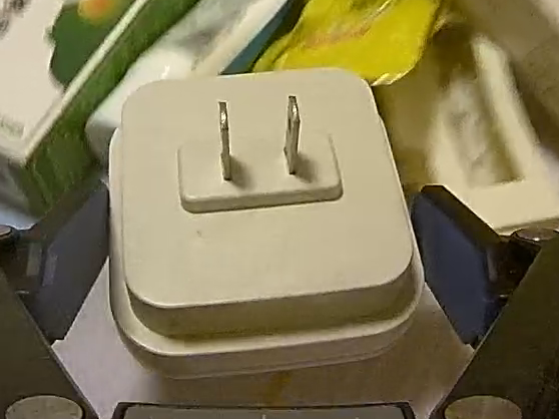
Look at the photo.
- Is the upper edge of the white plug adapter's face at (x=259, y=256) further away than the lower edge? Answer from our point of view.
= Yes.
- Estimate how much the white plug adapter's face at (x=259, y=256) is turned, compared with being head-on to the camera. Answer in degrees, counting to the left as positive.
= 3
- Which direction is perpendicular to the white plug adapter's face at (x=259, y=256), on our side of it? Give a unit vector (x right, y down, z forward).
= (-0.02, -0.53, -0.85)
